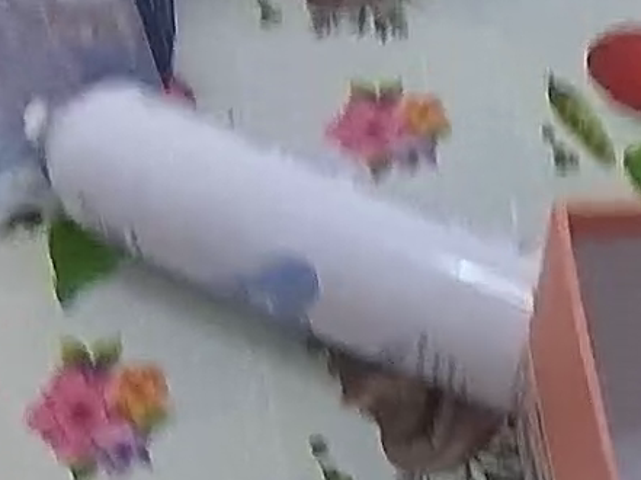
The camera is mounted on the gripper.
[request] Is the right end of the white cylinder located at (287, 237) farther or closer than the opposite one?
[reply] closer
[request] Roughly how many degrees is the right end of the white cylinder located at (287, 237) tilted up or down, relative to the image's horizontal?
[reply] 26 degrees down
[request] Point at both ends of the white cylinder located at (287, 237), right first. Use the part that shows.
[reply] (538, 352) and (45, 113)
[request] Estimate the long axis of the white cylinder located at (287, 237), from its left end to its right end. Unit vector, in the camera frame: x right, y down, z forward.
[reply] x=0.87, y=0.39, z=-0.31
